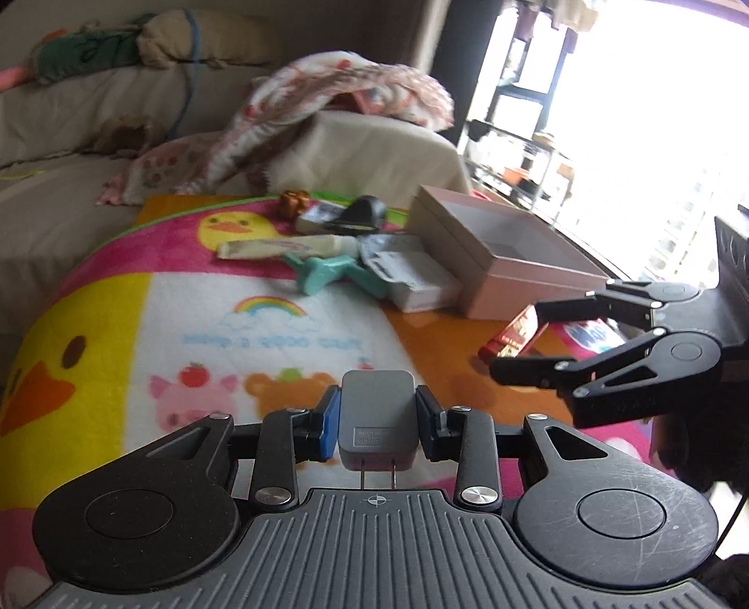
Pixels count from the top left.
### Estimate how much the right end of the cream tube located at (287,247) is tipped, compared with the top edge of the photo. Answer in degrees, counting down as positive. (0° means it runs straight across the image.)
-3

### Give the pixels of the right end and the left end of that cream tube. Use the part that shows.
(358,244) and (217,252)

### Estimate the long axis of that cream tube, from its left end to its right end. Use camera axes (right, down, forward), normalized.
[0.95, -0.08, 0.30]

